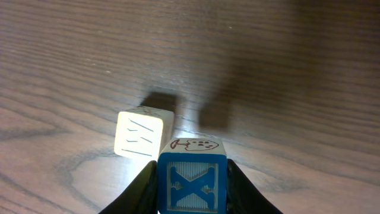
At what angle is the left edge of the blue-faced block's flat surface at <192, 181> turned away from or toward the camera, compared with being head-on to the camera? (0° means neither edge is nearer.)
3 deg away.
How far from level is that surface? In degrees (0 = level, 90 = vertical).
7 deg.
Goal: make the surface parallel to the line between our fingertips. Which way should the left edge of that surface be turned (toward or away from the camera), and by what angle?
Turn it 3 deg toward the camera.
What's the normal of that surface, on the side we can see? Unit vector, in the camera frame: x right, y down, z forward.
[-0.05, 0.06, -1.00]
